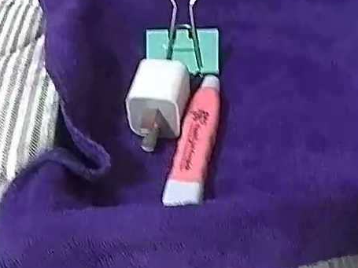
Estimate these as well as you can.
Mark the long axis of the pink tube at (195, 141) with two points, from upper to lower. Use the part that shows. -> (212, 75) and (179, 208)
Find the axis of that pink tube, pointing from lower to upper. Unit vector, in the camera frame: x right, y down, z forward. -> [0.20, -0.72, 0.67]
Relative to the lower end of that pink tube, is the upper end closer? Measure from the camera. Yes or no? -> no
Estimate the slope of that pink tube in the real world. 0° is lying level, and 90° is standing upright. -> 1°
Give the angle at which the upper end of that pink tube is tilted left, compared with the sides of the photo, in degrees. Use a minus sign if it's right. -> -14
